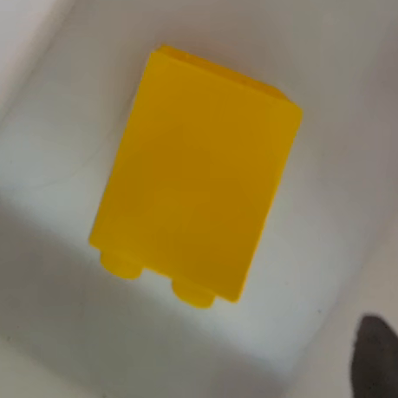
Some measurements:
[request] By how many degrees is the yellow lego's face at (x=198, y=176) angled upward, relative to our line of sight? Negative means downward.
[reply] -16
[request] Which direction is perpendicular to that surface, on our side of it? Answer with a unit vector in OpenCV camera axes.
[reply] (0.11, 0.31, -0.94)
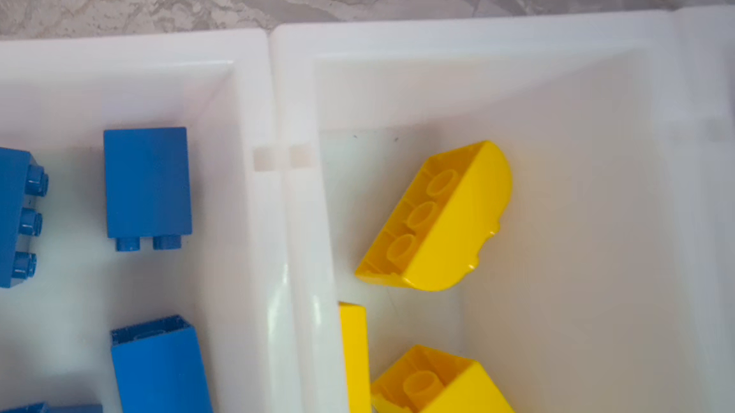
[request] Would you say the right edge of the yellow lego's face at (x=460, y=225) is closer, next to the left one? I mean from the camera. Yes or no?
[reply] no
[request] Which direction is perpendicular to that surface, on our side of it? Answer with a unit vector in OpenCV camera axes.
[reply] (0.55, -0.10, -0.83)
